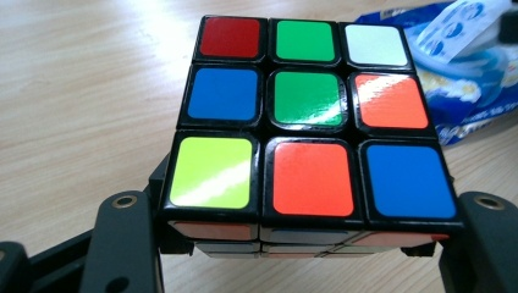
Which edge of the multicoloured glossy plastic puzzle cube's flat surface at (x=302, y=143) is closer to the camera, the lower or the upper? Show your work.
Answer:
Normal (right, down, forward): [0.01, -0.45, -0.89]
Result: the lower edge
